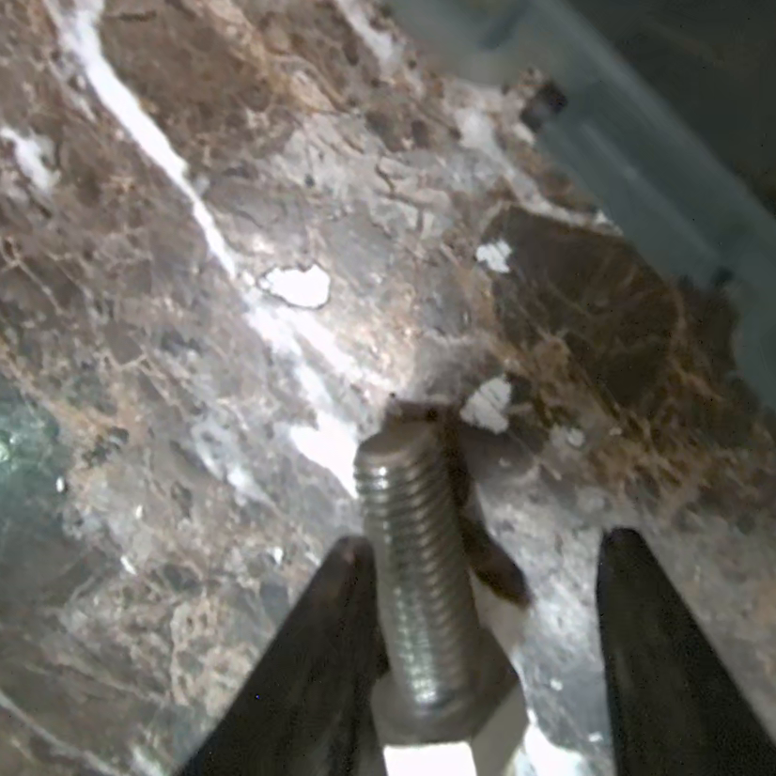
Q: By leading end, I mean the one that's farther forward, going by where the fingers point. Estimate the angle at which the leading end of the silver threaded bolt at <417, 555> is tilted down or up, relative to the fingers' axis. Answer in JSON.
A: {"direction": "up", "degrees": 63}
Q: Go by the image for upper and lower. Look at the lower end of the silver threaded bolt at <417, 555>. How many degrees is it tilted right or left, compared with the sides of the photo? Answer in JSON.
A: {"direction": "right", "degrees": 12}
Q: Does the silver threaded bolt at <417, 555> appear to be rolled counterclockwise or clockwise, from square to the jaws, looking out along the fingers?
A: Counterclockwise
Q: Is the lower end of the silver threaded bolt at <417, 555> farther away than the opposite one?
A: Yes
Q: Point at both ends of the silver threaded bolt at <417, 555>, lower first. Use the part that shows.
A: <449, 704> and <389, 426>
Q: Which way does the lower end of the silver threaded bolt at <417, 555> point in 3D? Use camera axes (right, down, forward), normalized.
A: x=0.24, y=0.95, z=0.21
